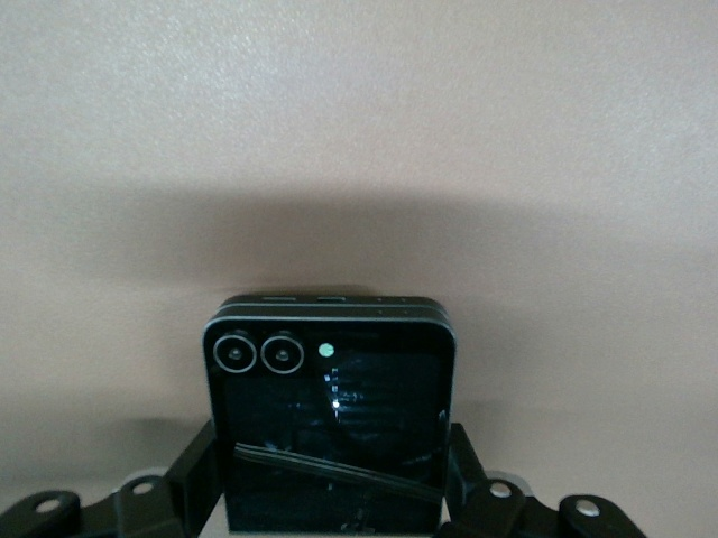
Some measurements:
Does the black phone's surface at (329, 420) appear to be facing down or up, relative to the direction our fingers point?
Down.
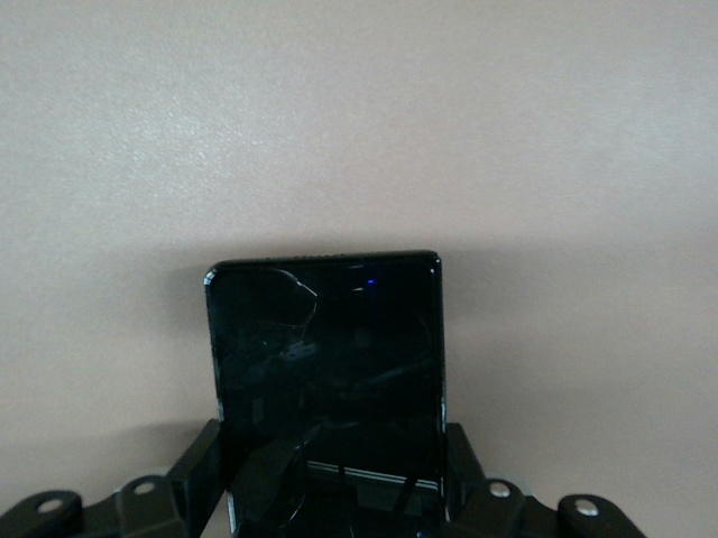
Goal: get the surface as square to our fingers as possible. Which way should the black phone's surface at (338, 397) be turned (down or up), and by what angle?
Turn it up by 1°.
